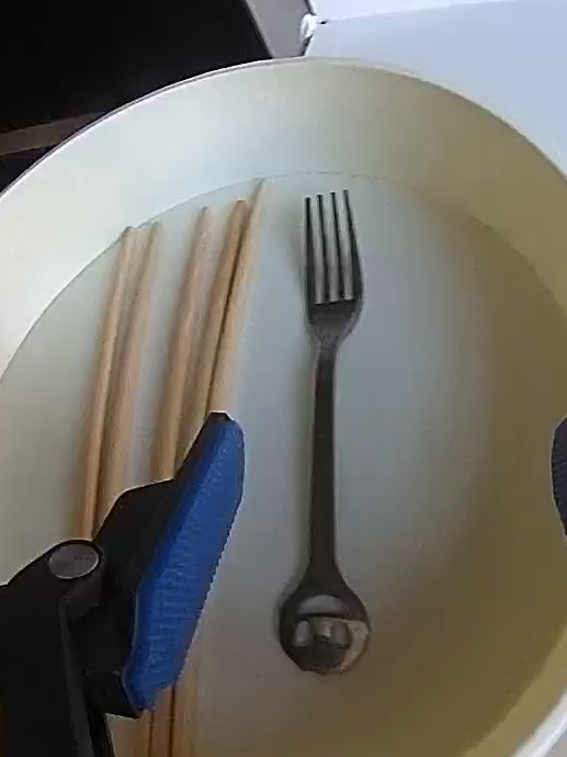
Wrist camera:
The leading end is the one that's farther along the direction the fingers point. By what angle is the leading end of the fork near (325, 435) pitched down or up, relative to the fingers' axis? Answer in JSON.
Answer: {"direction": "up", "degrees": 41}
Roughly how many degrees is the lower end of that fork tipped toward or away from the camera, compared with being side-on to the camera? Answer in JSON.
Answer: {"direction": "toward", "degrees": 23}
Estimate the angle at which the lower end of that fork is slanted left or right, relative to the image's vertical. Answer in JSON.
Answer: {"direction": "left", "degrees": 2}
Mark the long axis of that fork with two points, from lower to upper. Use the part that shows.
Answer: (319, 675) and (336, 193)
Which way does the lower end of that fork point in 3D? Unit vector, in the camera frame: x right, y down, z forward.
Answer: [-0.07, 0.91, -0.42]
